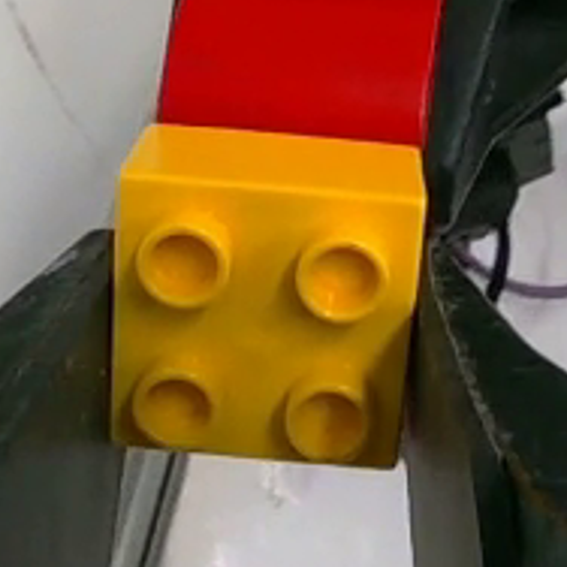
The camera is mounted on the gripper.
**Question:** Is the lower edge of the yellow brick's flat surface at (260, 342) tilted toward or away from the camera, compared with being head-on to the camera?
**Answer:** away from the camera

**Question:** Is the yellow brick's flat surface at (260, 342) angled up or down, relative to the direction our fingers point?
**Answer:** up

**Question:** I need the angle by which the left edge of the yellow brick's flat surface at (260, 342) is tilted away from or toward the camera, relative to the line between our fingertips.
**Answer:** away from the camera by 1 degree

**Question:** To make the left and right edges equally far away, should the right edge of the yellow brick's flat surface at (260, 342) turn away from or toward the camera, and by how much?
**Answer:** turn it away from the camera by 4 degrees

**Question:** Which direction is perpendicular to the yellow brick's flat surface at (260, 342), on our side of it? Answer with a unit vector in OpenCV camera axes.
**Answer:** [-0.05, 0.35, -0.93]

